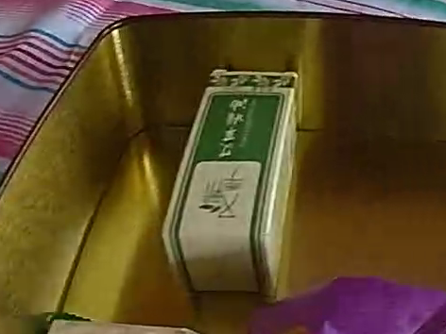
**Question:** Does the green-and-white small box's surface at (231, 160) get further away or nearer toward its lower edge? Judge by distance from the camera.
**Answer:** Nearer

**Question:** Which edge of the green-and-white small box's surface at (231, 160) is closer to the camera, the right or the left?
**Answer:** The right edge

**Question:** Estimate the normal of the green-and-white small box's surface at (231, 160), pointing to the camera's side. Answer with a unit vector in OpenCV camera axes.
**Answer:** x=-0.12, y=-0.69, z=-0.72

